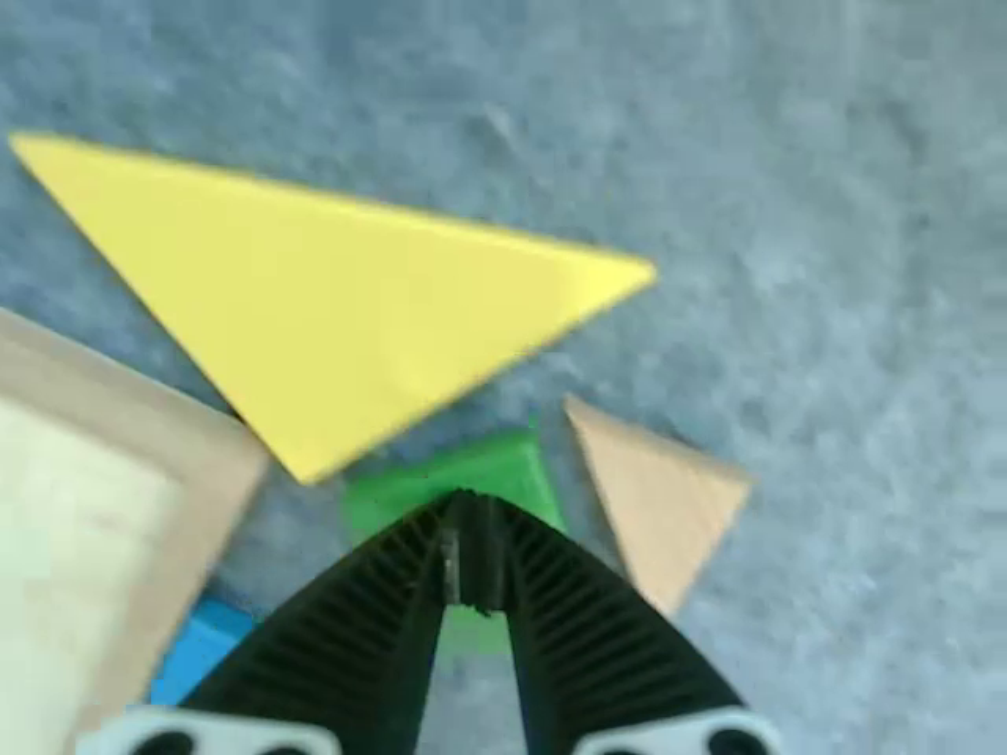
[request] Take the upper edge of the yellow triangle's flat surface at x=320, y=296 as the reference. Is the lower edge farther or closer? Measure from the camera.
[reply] Farther
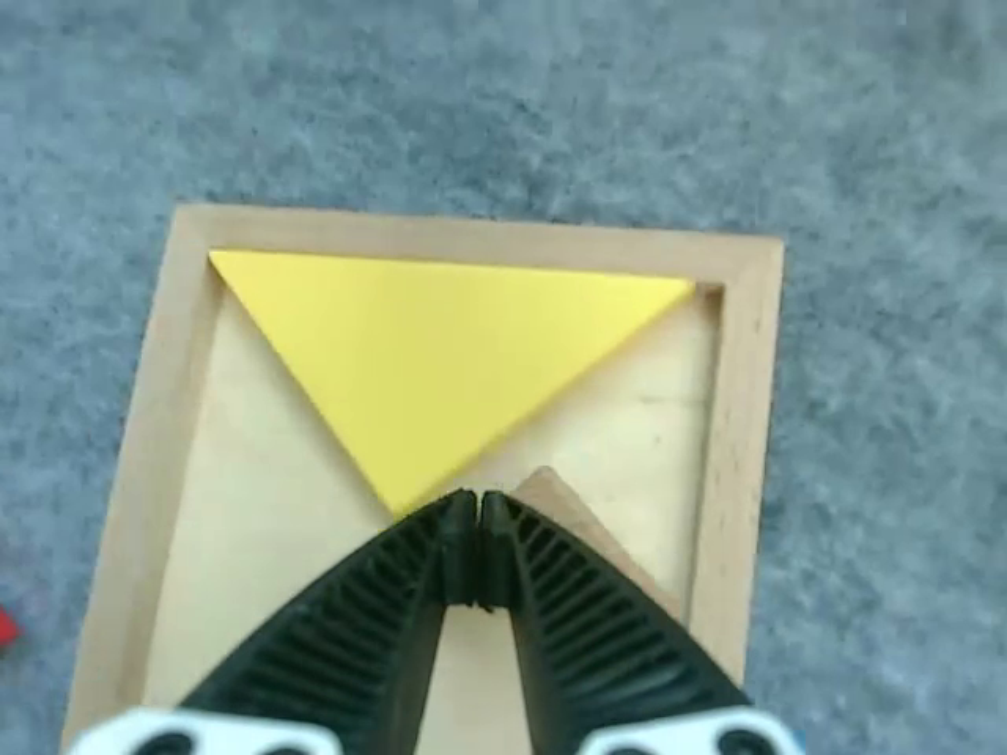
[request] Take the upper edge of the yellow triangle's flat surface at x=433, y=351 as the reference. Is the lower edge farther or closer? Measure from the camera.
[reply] Closer
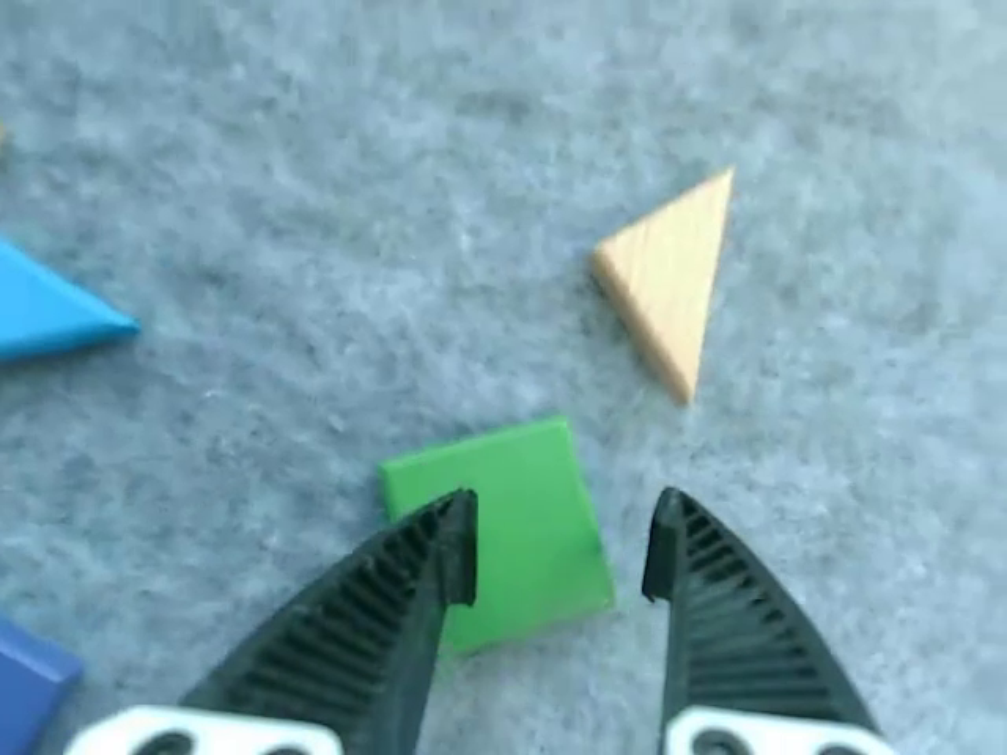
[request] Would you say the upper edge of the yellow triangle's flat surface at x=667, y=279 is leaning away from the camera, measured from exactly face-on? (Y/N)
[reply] Y
